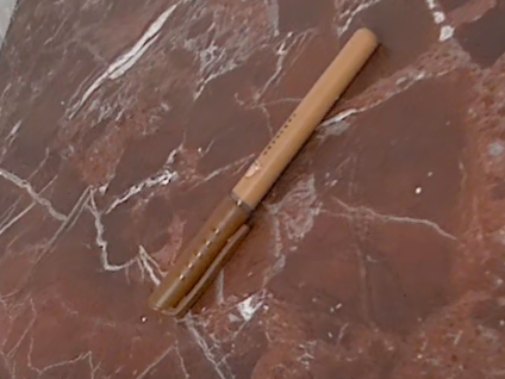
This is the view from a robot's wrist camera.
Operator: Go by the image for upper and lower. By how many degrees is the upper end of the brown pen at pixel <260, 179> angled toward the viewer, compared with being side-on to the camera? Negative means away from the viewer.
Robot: 2
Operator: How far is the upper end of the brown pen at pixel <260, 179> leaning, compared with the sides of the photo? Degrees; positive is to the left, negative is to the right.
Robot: -36
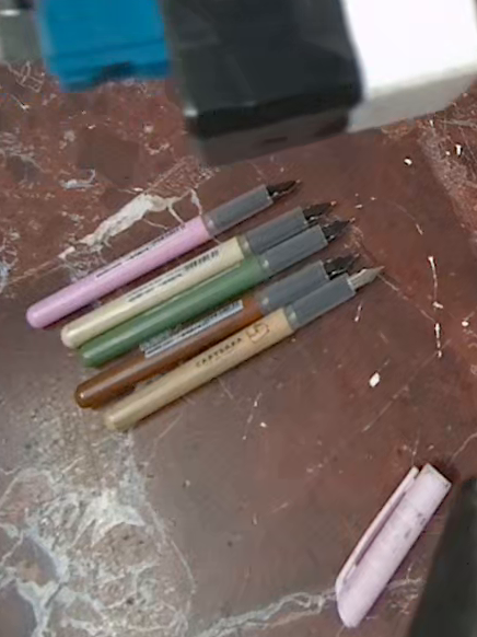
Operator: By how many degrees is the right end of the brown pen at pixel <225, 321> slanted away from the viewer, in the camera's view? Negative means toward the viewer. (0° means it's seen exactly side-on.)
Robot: -11
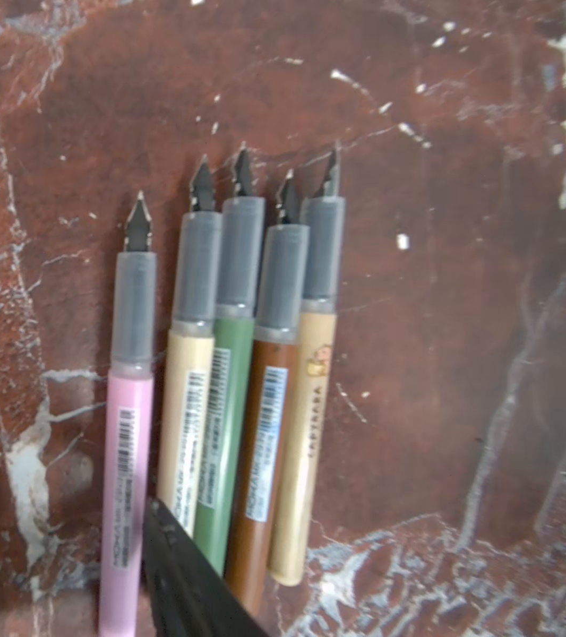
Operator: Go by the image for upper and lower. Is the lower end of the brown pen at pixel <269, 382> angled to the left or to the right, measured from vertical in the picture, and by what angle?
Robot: to the left by 8°
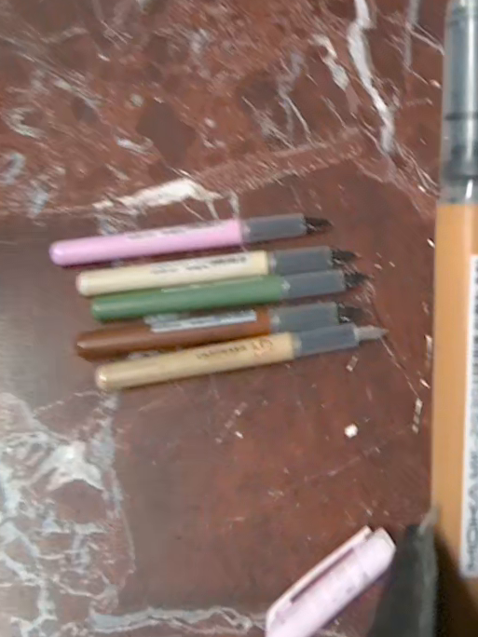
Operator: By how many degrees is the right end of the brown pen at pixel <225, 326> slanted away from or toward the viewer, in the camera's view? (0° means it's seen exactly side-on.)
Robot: toward the viewer by 3°
